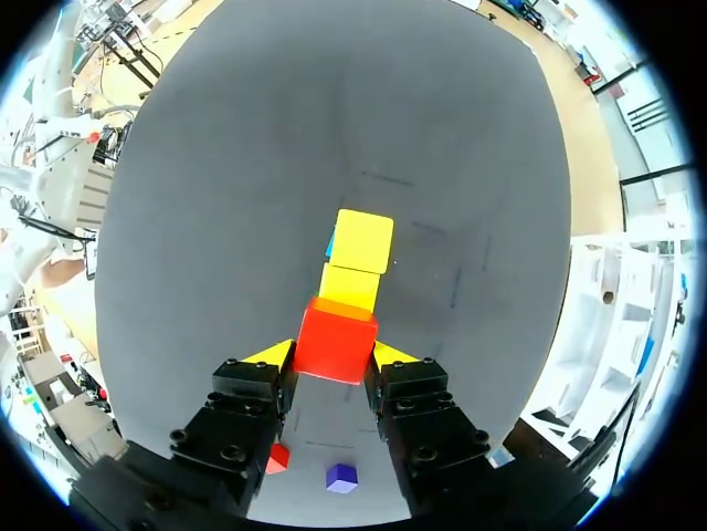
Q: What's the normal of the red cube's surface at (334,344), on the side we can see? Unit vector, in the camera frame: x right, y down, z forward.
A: [0.06, 0.01, -1.00]
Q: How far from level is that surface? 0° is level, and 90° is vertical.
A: 2 deg.
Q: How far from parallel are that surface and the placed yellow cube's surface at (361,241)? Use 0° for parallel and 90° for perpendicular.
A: 2 deg.
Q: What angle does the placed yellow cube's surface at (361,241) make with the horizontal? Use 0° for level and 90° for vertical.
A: 0 deg.
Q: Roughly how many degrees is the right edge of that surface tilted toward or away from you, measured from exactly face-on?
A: 7 deg away.
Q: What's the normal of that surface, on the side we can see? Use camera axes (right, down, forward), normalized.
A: [0.08, 0.04, -1.00]
